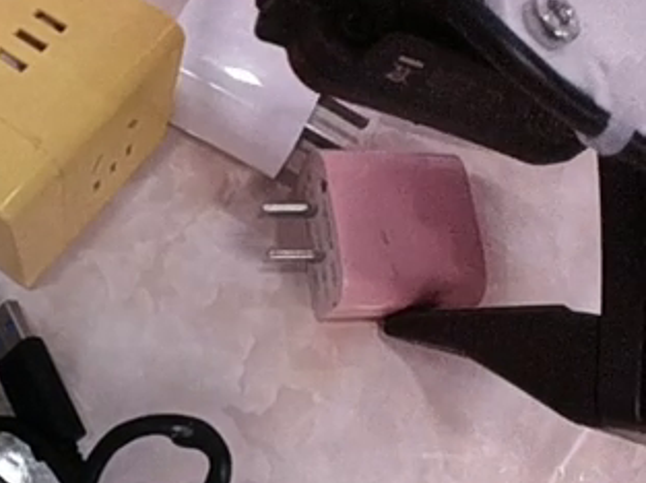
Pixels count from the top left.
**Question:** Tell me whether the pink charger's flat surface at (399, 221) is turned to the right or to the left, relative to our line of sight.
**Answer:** Right.

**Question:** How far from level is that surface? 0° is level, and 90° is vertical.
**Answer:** 2°.

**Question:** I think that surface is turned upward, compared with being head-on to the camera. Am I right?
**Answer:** Yep.

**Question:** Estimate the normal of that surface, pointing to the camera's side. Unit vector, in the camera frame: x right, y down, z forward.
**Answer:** x=0.29, y=-0.29, z=-0.91

